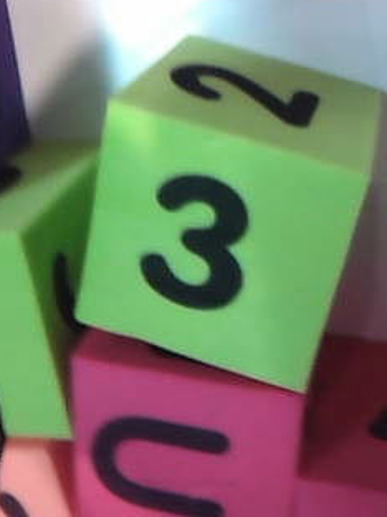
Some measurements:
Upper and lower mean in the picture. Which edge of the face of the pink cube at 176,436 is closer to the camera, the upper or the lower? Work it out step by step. Normal (right, down, forward): x=-0.28, y=0.51, z=-0.81
Result: Upper.
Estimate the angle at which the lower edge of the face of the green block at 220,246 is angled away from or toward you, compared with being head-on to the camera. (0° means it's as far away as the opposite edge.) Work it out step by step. Normal (right, down, forward): x=-0.27, y=0.51, z=-0.82
Result: 31° away.
